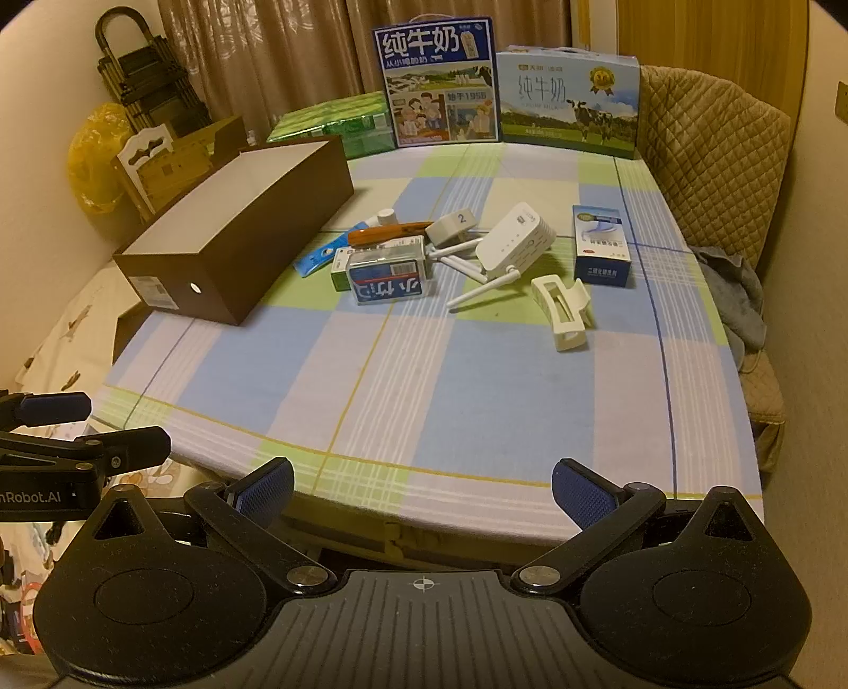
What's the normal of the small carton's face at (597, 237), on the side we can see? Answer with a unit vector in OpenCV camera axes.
(-0.15, -0.65, -0.74)
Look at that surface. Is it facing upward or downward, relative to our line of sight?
up
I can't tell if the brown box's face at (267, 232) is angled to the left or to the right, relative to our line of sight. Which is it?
right
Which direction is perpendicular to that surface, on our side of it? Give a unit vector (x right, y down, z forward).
(0.94, 0.18, -0.30)
